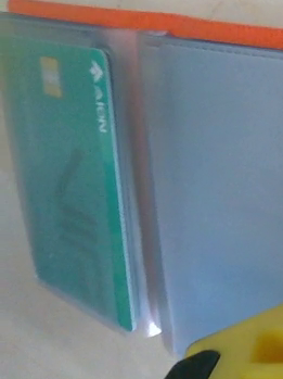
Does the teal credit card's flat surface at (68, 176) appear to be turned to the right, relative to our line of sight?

No

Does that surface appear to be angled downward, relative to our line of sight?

Yes

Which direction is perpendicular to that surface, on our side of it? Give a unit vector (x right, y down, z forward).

x=-0.79, y=0.29, z=-0.54

